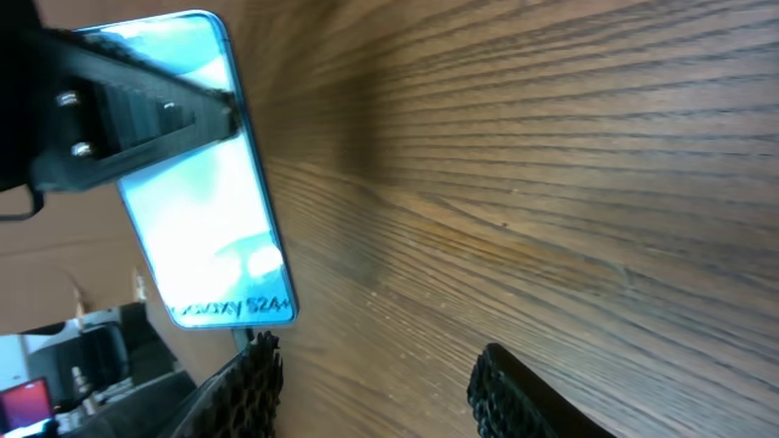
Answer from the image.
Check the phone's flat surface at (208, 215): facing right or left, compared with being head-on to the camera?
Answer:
Left.
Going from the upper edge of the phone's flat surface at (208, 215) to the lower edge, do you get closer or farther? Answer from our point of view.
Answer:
Farther.
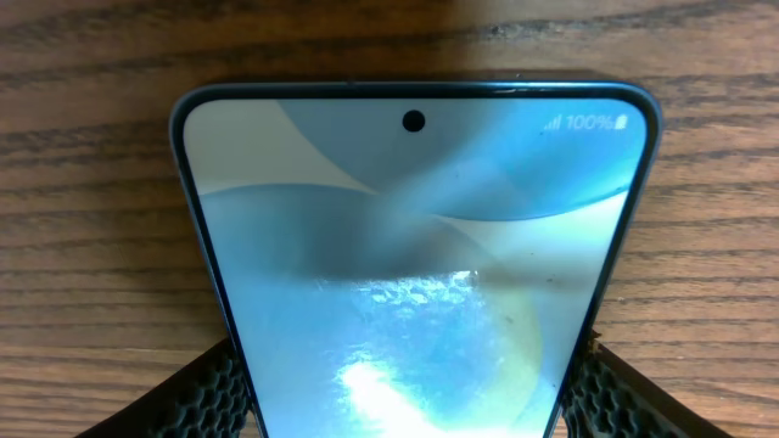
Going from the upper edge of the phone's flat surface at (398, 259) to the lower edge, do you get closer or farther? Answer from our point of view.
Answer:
Farther.
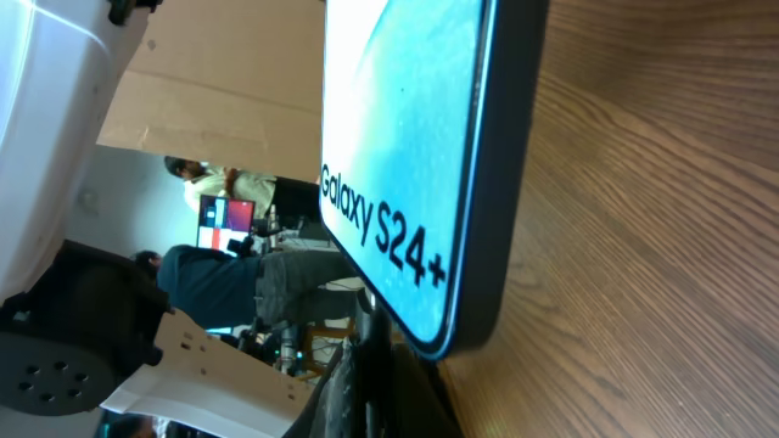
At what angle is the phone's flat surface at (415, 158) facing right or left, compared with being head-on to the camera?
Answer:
Left by 64°.
